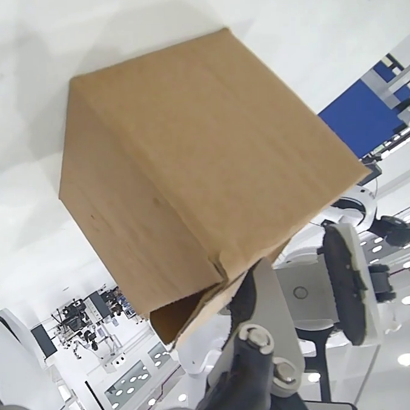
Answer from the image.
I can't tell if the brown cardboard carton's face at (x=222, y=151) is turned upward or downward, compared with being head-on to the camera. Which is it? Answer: up
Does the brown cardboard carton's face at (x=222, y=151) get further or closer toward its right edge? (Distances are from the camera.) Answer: further
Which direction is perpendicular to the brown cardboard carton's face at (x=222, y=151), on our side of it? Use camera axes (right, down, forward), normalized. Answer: (0.42, -0.47, -0.78)
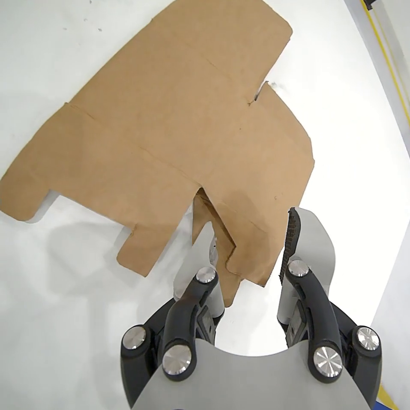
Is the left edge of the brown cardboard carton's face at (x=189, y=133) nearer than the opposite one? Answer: yes
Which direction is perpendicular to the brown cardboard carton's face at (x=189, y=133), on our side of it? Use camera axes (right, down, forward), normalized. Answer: (0.32, -0.09, -0.94)
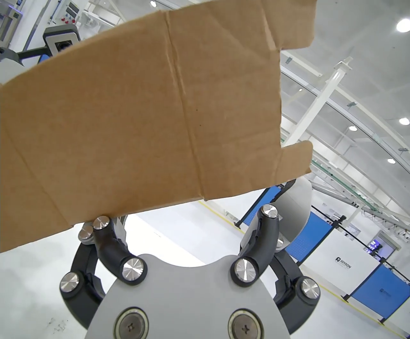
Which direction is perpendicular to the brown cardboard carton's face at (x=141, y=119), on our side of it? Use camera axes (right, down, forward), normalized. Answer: (0.07, 0.40, -0.91)
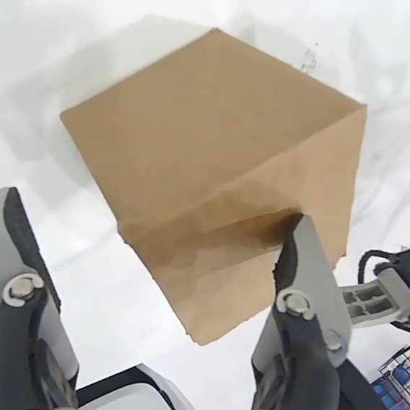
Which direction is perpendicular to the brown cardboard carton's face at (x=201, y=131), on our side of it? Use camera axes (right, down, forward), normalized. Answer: (-0.17, -0.58, -0.80)
